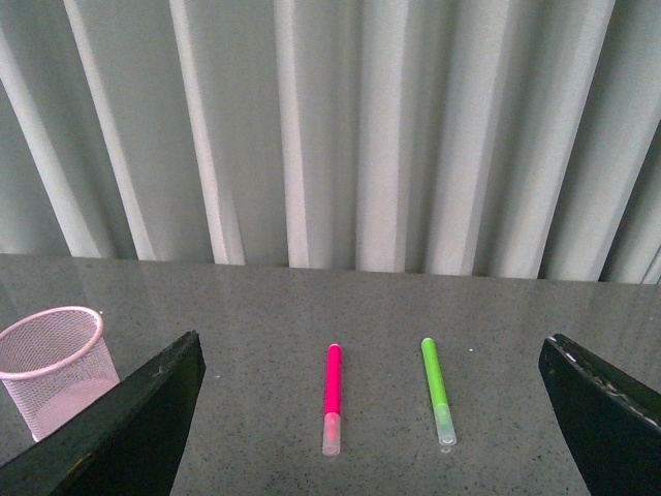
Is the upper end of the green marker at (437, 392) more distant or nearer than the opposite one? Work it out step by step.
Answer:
Ends: upper (426, 338); lower (450, 451)
Axis, lower to upper (right, down, forward): [0.05, -0.51, 0.86]
Result: More distant.
